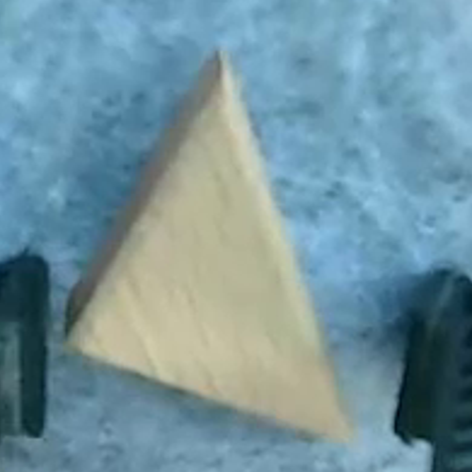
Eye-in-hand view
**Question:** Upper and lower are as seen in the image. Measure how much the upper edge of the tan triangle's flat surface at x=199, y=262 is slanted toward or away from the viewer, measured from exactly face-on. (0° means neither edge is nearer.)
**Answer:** 27° toward the viewer

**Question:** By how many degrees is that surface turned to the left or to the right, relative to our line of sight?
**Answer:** 11° to the right

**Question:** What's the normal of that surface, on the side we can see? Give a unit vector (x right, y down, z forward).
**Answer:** [0.20, 0.42, -0.88]

